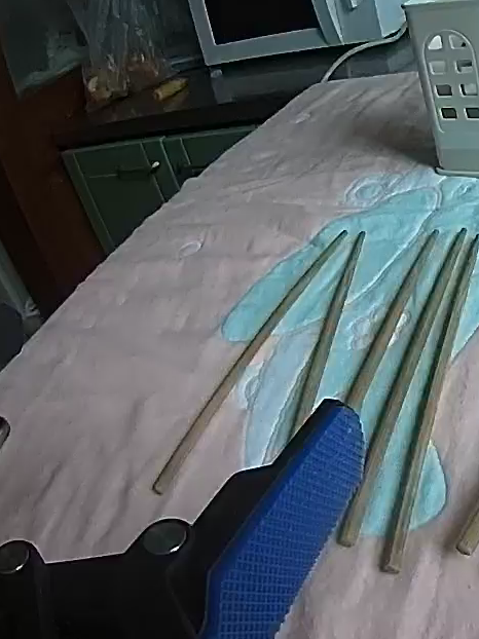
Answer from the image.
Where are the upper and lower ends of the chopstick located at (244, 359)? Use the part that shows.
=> (344, 229) and (154, 492)
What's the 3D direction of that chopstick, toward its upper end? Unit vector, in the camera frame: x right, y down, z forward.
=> [0.57, -0.67, 0.48]
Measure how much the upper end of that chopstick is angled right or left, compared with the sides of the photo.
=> right by 36°
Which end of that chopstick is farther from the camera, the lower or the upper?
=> the upper end
